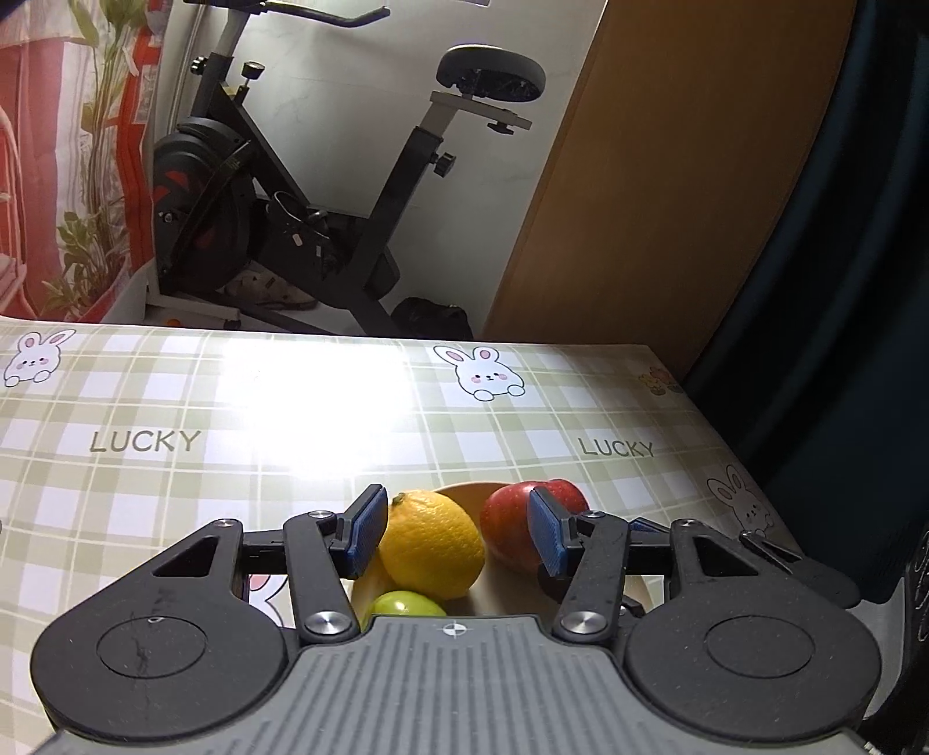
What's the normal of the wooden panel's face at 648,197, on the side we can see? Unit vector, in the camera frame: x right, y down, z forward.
[-0.19, 0.57, -0.80]

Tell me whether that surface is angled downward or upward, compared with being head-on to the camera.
Downward.

